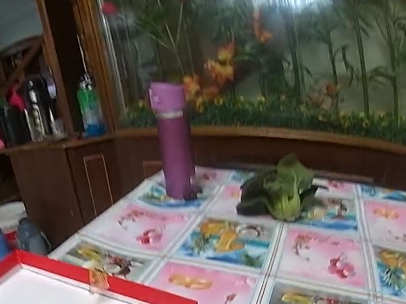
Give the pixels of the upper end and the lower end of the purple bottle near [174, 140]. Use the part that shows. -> [164, 80] and [182, 200]
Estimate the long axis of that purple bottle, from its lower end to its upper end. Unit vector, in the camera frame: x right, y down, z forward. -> (-0.08, -0.97, -0.24)
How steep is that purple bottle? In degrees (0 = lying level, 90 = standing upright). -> 87°.
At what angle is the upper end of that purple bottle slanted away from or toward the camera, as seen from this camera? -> Toward by 12°.
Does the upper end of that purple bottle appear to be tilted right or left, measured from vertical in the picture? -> Left.
